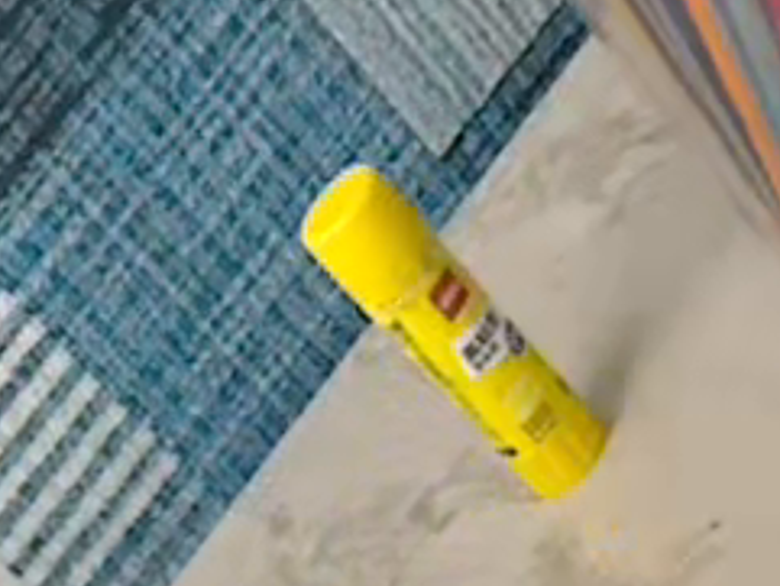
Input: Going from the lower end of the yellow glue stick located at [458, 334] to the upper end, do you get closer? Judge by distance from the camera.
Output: Yes.
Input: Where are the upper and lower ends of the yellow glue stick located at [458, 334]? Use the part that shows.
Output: [326, 190] and [587, 477]
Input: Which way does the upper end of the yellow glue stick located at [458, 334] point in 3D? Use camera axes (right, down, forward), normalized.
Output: (-0.64, -0.64, -0.42)
